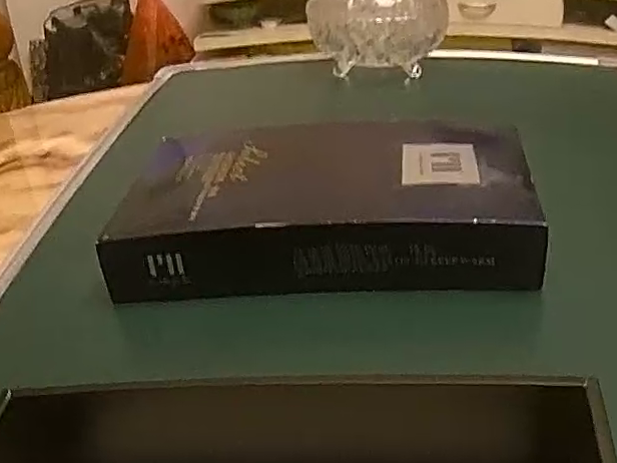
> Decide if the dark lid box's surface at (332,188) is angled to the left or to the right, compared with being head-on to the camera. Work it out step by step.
Normal (right, down, forward): [-0.10, -0.86, -0.50]
Result: Left
